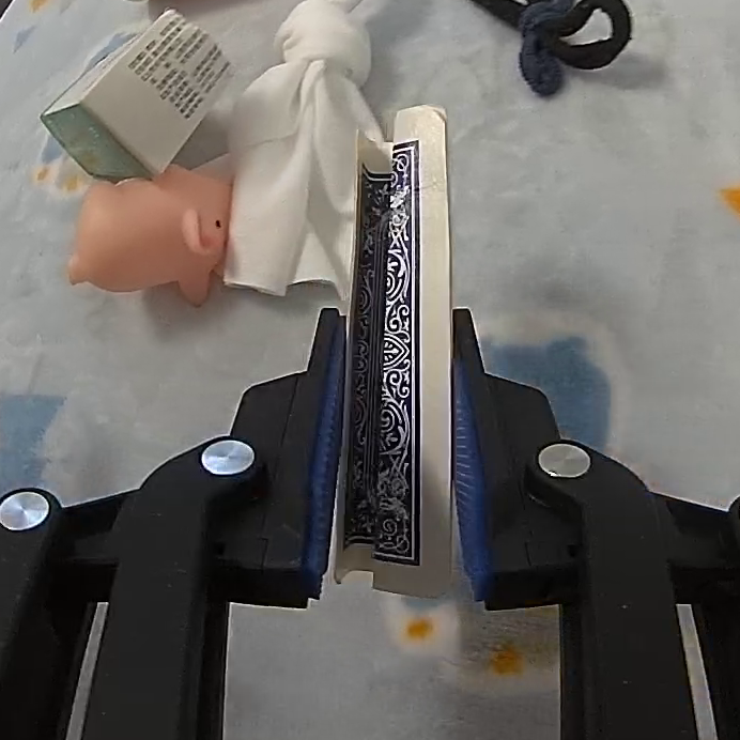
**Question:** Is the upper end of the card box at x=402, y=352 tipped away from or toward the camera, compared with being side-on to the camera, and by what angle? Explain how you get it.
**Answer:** Ends: upper x=408, y=106; lower x=394, y=596
Axis, lower to upper (right, down, forward): (0.04, -1.00, 0.06)
Result: 6 degrees away

